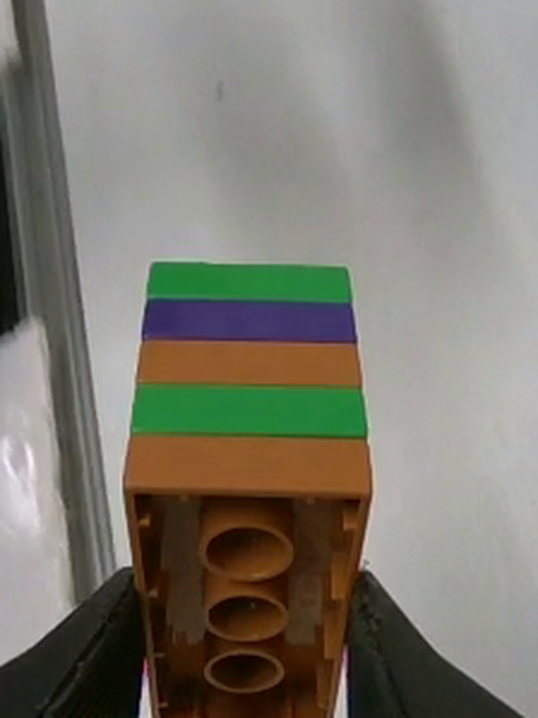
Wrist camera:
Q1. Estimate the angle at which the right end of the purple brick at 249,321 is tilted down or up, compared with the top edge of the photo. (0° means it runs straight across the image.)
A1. 1° down.

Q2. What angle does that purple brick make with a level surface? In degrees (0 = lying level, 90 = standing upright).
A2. 38°.

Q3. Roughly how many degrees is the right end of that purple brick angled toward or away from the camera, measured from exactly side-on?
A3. 3° toward.

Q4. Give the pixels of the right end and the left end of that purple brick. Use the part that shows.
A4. 354,324 and 142,319

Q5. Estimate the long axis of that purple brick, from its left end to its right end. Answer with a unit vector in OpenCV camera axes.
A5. [1.00, 0.02, -0.02]

